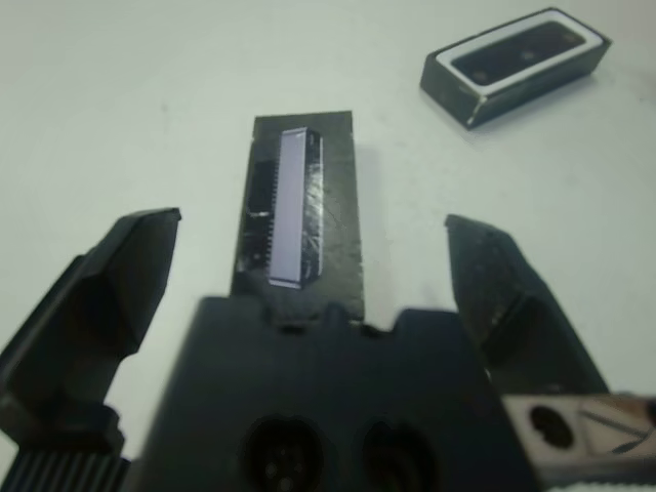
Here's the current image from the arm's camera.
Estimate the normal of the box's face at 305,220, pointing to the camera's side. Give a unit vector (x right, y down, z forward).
x=-0.02, y=-0.46, z=-0.89

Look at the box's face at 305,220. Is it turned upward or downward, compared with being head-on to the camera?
up

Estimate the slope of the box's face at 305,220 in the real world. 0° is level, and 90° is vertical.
1 degree

